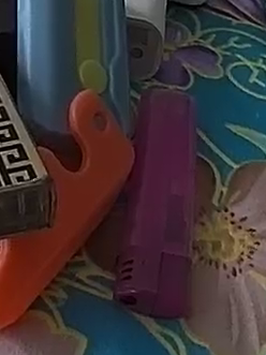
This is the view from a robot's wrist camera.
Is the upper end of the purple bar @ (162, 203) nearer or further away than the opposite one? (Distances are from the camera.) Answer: further away
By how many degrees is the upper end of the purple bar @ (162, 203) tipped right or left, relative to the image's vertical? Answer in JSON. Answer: {"direction": "right", "degrees": 4}
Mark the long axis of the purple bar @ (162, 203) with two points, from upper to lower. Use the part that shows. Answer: (168, 89) and (151, 316)
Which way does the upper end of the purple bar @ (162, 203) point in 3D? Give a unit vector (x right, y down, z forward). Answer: (0.08, -0.73, 0.67)
